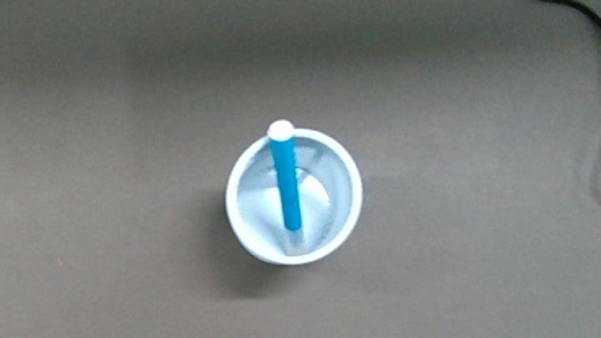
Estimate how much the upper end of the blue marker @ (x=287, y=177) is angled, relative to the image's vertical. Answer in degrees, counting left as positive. 8
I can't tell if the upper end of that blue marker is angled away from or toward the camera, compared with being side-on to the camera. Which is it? toward
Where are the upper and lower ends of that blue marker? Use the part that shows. (x=279, y=120) and (x=294, y=231)
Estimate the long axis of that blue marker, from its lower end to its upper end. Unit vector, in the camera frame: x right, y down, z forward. x=-0.10, y=-0.69, z=-0.72
